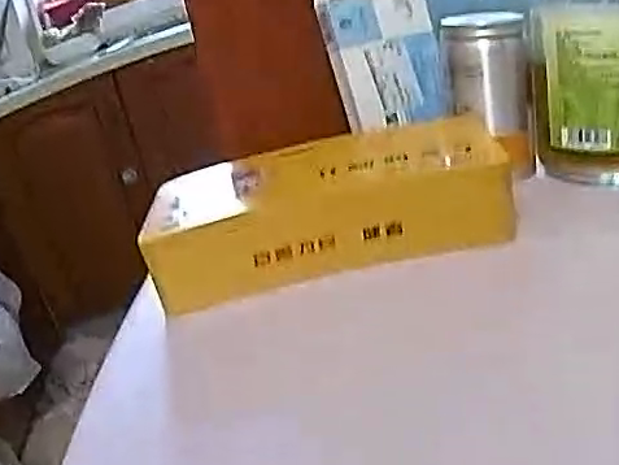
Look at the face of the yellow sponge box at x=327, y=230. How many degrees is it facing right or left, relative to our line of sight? Right by 1 deg.
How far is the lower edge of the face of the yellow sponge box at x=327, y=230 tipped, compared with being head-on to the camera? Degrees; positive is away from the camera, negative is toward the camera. 13
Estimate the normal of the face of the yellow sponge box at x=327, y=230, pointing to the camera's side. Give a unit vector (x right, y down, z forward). x=0.00, y=0.23, z=-0.97
